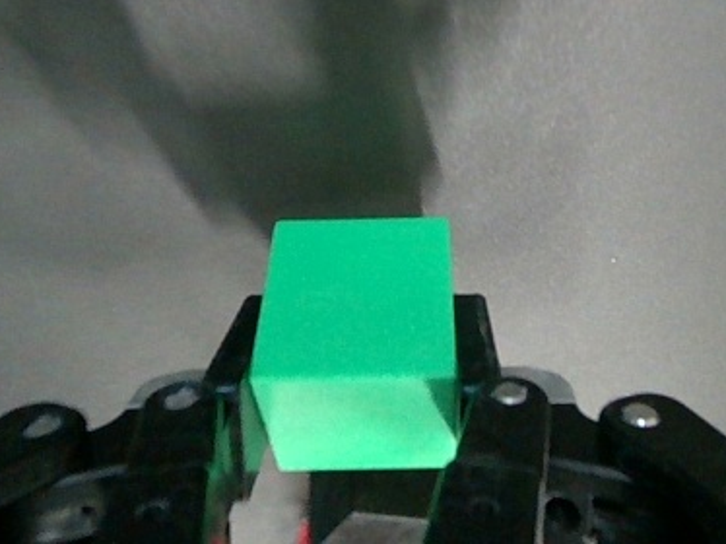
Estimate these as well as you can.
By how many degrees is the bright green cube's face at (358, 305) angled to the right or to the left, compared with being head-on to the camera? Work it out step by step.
Normal (right, down, forward): (-0.05, -0.61, -0.79)
Result: to the left by 4 degrees
